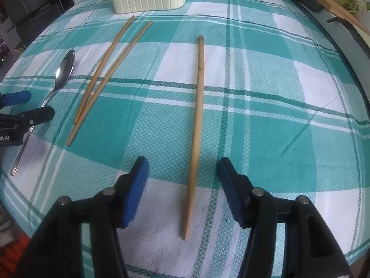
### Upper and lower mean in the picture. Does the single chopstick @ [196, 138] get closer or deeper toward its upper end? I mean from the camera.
Deeper.

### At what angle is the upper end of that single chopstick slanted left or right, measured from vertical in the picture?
5° right.

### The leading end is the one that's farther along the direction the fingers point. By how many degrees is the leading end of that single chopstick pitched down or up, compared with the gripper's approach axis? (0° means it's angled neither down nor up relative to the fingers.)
45° up.

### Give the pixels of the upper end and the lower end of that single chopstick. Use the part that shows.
[203, 35] and [184, 240]

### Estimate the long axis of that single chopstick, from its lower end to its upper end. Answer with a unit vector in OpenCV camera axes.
[0.11, -0.92, 0.39]

